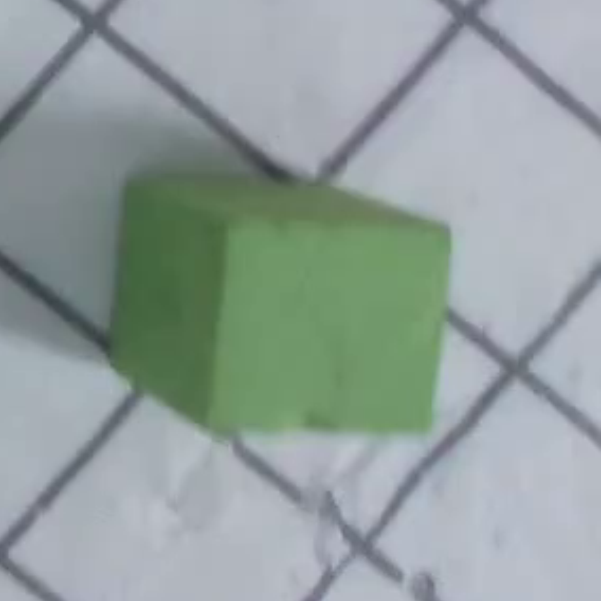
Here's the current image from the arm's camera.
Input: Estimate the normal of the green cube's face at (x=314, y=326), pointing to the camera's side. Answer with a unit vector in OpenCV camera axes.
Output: x=0.46, y=0.26, z=-0.85
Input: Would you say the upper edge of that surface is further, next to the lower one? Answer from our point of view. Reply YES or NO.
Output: NO
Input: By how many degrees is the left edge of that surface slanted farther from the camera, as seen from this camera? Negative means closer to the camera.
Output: -29
